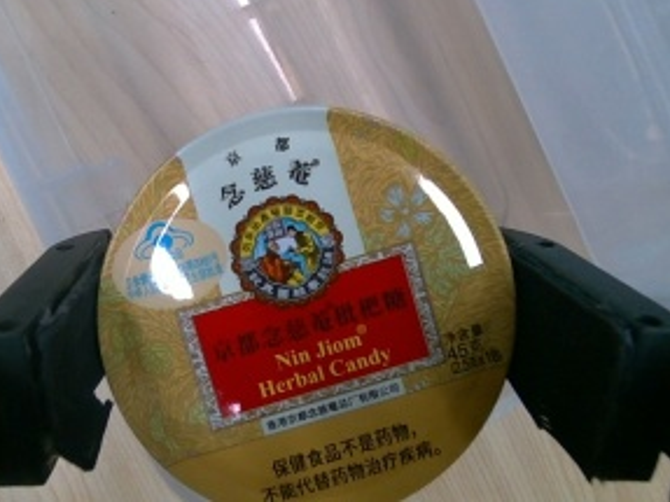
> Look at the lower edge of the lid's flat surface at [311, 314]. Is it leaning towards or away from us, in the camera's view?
Away.
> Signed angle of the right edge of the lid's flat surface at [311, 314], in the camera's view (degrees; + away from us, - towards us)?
8
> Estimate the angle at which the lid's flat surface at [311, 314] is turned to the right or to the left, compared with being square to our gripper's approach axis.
Right by 1 degree.
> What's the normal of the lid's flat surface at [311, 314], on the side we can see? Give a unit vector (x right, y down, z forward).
[0.18, 0.09, -0.98]
